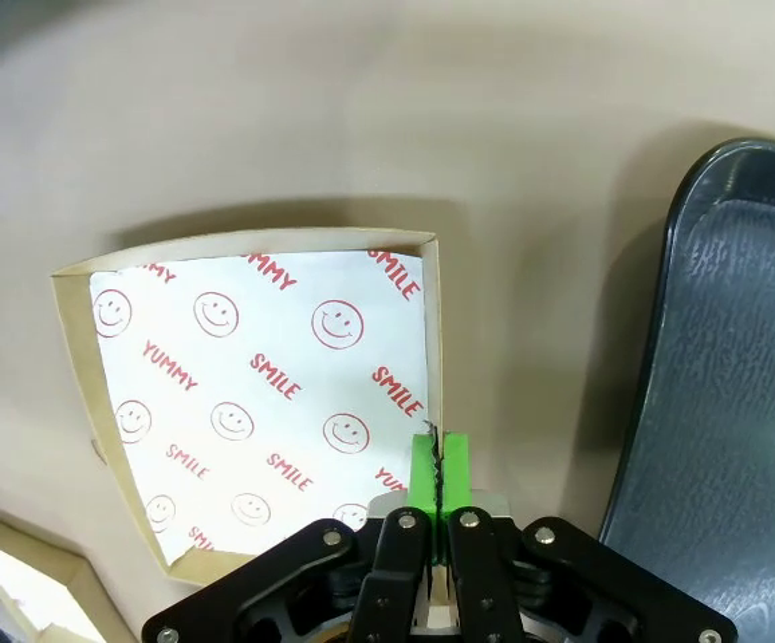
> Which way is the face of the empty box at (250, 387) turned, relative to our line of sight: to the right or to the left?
left
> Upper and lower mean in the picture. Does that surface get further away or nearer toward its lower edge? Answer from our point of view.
further away
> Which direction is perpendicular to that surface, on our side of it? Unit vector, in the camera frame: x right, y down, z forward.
x=-0.12, y=0.32, z=-0.94
